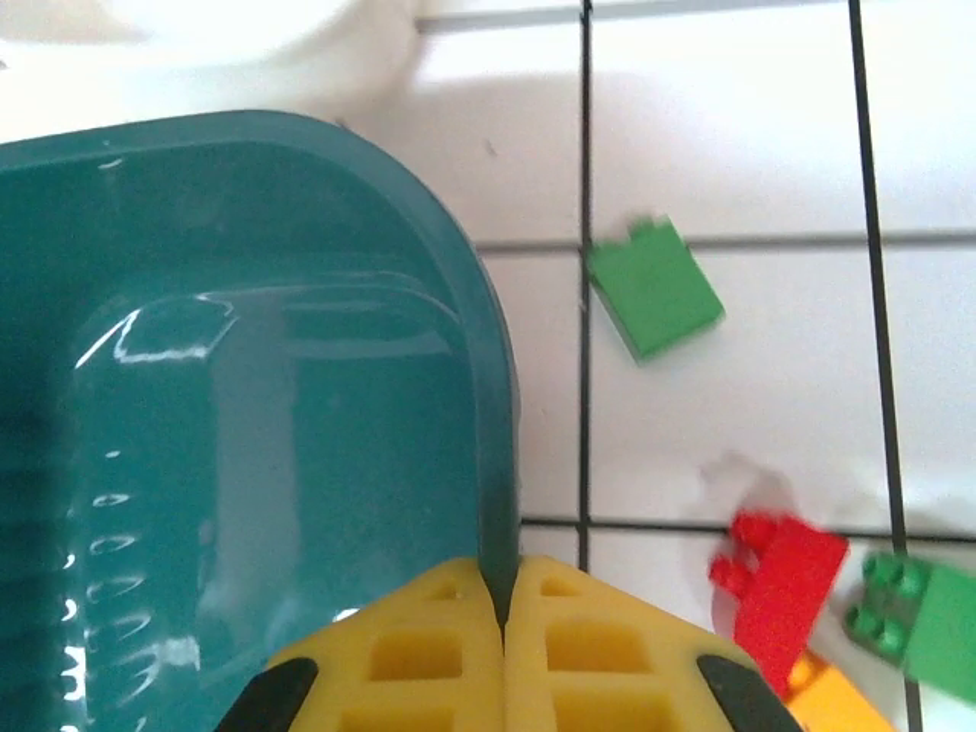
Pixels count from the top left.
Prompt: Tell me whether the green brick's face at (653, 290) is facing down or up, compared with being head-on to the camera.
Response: Up

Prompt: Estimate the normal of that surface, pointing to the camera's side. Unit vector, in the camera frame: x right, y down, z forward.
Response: (-0.18, -0.18, -0.97)

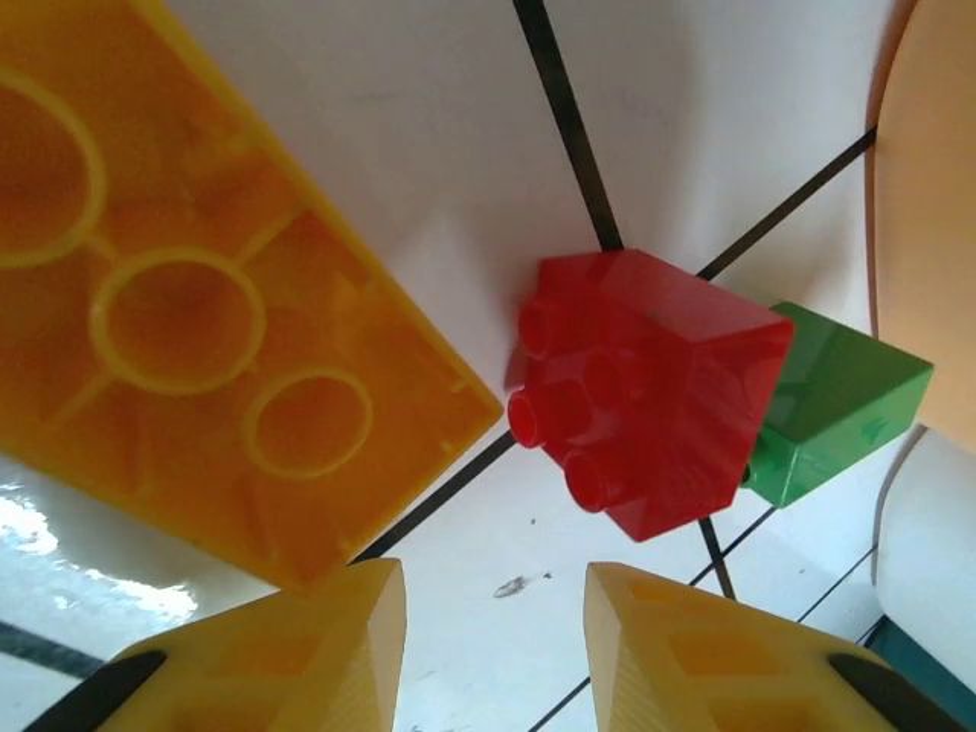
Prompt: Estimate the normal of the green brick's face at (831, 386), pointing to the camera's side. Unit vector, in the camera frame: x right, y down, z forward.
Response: (-0.06, -0.79, -0.61)

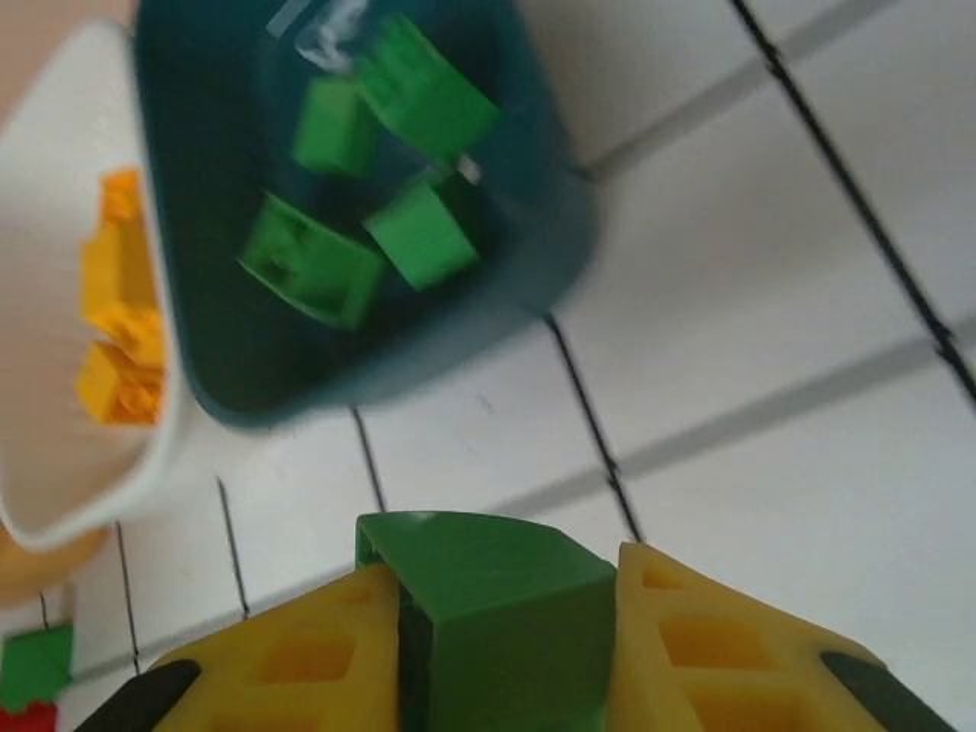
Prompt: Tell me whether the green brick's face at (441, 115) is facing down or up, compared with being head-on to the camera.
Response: Down

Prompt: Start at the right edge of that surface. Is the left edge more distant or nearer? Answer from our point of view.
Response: Nearer

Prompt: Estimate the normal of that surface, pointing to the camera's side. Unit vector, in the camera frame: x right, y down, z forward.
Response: (0.49, 0.77, -0.41)

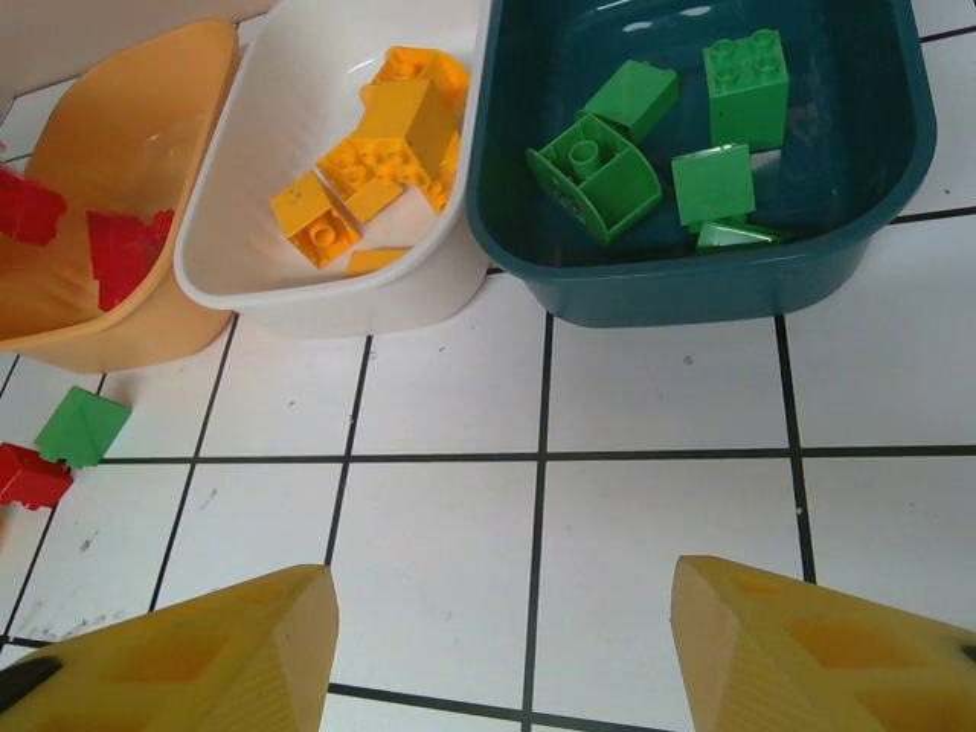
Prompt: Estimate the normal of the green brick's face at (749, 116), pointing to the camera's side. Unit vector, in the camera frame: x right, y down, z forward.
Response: (-0.09, 0.90, -0.42)

